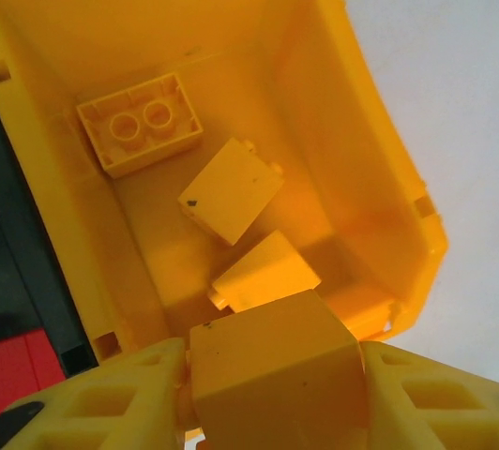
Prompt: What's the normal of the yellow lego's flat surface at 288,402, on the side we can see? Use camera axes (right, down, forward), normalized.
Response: [0.15, 0.22, -0.97]

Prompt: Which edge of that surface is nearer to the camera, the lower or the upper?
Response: The upper edge

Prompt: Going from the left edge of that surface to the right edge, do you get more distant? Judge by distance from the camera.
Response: Yes

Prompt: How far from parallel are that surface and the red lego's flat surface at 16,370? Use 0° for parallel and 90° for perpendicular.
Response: 17 degrees

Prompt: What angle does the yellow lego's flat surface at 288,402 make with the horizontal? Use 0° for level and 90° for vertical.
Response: 17 degrees

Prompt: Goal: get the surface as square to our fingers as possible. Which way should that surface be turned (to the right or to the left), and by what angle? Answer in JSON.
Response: {"turn": "left", "degrees": 12}

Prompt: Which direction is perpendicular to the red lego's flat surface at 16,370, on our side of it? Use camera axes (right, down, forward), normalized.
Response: [0.11, -0.07, -0.99]

